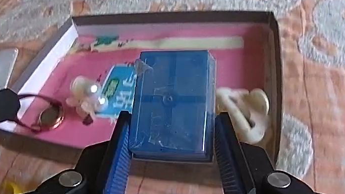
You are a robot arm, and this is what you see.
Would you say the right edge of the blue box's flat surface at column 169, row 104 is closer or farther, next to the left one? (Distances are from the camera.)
closer
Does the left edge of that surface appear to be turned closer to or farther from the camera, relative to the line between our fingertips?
farther
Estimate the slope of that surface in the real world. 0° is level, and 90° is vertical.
21 degrees
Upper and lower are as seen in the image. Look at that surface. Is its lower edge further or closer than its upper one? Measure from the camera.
closer
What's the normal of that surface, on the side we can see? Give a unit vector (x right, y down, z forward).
(-0.14, -0.39, -0.91)
